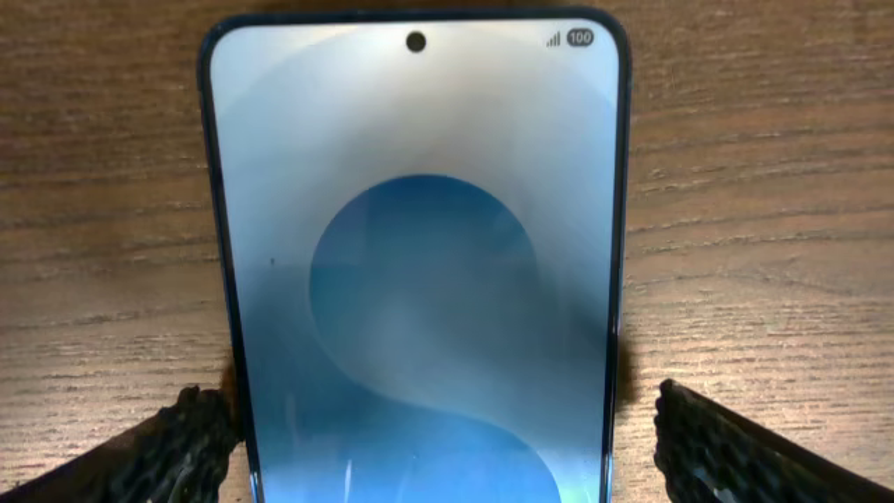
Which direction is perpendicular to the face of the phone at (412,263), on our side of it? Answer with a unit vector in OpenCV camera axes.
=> (0.05, 0.21, -0.98)
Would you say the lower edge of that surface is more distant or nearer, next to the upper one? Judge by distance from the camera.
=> more distant
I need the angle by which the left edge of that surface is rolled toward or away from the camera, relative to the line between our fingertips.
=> toward the camera by 3°
